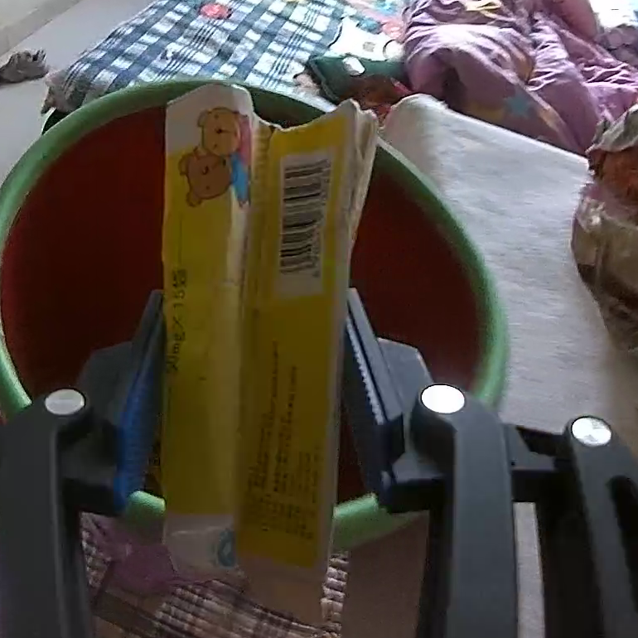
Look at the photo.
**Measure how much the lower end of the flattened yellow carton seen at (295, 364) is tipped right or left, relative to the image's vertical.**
Left by 4 degrees

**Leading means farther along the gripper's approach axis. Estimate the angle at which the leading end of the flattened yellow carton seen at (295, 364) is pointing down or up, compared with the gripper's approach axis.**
Up by 57 degrees

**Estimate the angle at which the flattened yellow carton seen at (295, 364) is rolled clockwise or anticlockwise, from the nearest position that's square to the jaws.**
Clockwise by 5 degrees

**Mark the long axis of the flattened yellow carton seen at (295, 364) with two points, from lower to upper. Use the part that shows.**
(272, 621) and (308, 100)

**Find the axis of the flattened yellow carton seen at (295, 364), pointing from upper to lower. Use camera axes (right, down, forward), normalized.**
(-0.05, 1.00, -0.04)

